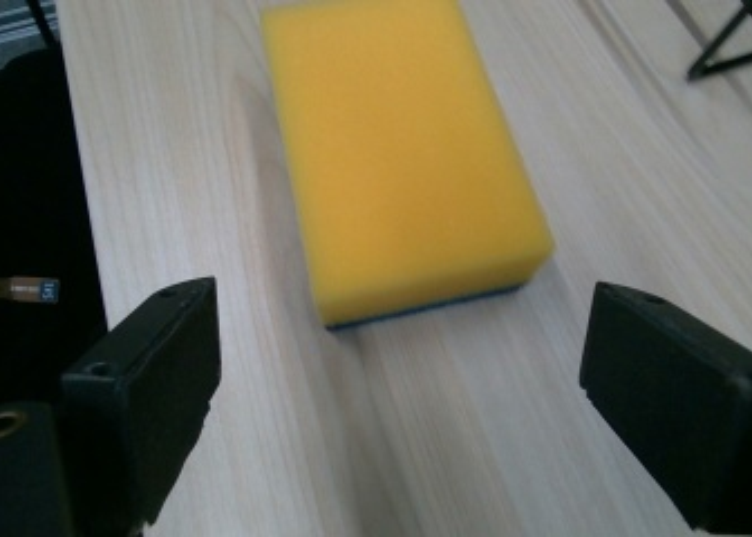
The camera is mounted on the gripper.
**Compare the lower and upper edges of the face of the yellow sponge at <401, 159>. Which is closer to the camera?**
the lower edge

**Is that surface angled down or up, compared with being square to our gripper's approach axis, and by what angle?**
37 degrees up

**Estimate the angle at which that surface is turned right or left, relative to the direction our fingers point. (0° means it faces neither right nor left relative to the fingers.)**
3 degrees left

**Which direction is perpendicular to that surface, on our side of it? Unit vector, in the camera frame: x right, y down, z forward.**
x=0.01, y=-0.33, z=-0.94

